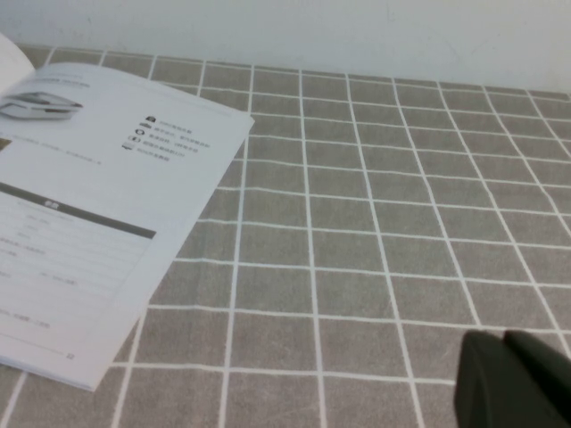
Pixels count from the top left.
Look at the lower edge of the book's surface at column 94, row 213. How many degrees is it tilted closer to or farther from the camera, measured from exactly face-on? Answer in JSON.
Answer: {"direction": "closer", "degrees": 49}
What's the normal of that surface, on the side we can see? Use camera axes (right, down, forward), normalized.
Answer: [0.19, -0.76, -0.63]
